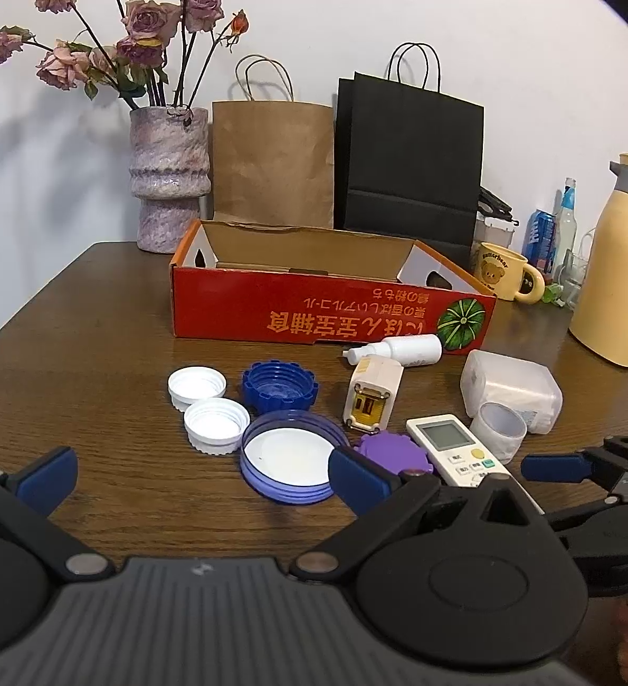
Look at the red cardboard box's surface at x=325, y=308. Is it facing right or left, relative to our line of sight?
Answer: right
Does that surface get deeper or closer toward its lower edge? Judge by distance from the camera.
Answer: deeper
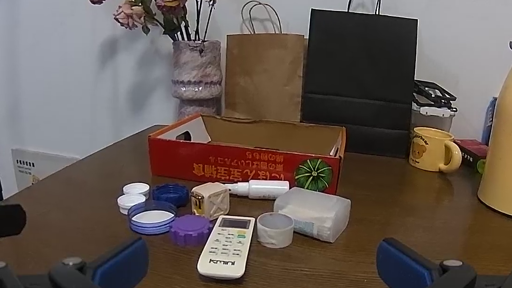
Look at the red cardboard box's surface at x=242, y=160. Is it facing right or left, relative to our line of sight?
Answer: left
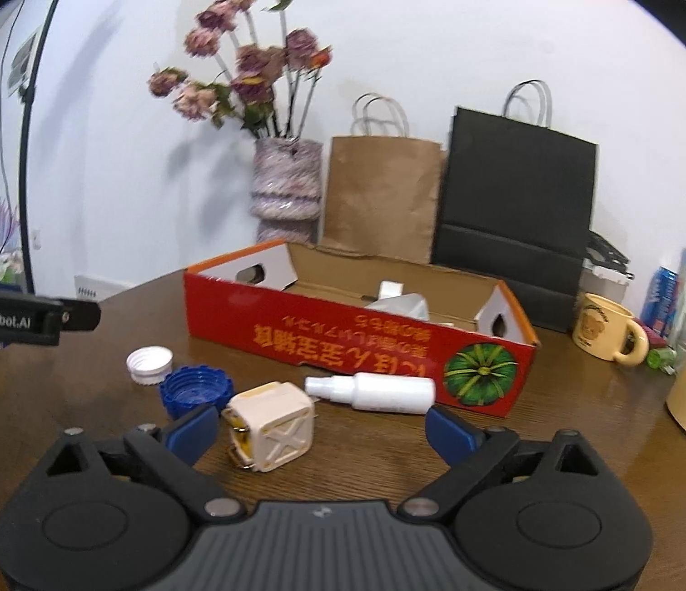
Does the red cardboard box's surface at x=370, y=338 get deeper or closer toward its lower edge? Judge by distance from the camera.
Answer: deeper
